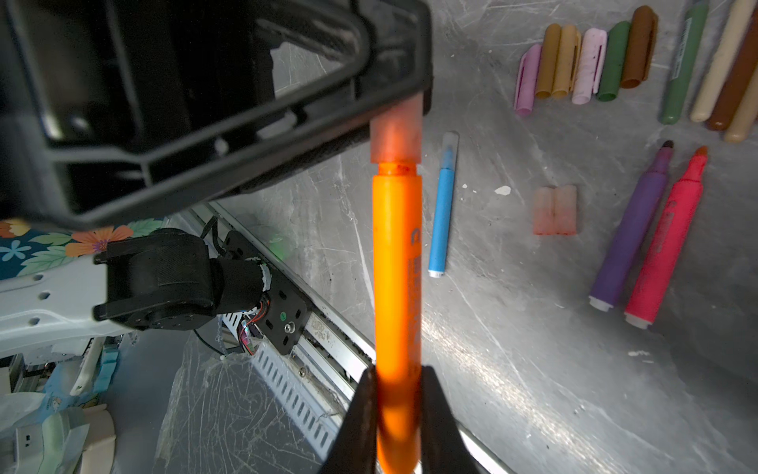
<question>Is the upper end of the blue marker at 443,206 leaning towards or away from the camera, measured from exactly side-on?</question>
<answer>Away.</answer>
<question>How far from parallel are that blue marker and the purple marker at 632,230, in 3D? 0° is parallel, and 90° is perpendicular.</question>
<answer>18 degrees.</answer>
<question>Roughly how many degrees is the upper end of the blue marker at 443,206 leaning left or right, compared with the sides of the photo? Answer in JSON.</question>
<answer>{"direction": "right", "degrees": 6}</answer>
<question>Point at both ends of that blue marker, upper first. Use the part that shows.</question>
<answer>452,131 and 435,278</answer>
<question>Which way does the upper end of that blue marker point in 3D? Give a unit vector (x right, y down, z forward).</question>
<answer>(0.14, -0.99, 0.08)</answer>
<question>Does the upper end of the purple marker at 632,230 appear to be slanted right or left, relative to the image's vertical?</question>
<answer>Right.</answer>
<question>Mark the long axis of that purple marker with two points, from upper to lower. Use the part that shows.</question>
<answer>670,140 and 598,309</answer>
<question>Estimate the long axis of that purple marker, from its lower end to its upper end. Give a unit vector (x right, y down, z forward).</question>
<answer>(0.39, -0.92, -0.08)</answer>
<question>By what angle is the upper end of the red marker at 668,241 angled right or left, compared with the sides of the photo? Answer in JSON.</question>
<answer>{"direction": "right", "degrees": 21}</answer>
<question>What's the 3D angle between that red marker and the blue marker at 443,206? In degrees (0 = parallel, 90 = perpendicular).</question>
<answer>16 degrees.</answer>
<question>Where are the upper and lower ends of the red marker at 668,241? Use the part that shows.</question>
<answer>704,146 and 636,326</answer>
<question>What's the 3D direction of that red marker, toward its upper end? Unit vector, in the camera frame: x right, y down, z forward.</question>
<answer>(0.36, -0.93, -0.07)</answer>
